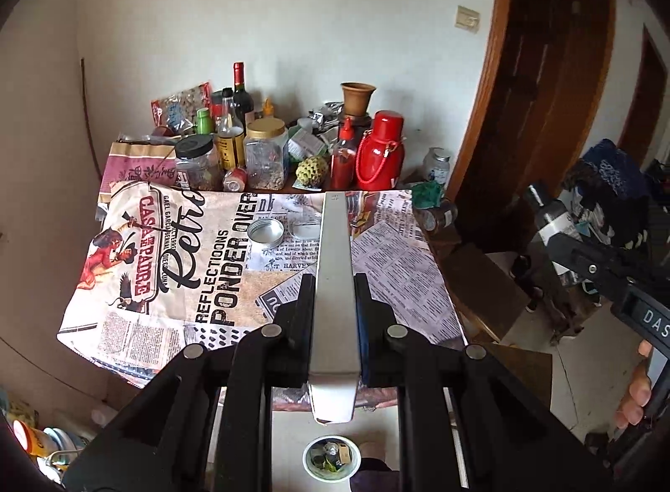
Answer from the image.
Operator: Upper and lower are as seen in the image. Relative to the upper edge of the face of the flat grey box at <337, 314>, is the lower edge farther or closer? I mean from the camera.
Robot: Closer.
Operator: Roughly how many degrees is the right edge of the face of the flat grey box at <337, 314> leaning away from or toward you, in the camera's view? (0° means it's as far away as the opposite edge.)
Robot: 0 degrees.
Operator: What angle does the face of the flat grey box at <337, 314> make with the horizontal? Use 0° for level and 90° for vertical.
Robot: 18 degrees.
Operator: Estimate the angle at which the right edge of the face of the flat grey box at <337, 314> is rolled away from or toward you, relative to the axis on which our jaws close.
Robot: Toward by 1 degree.
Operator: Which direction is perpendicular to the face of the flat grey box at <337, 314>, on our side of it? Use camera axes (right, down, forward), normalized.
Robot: x=0.00, y=-0.86, z=-0.51
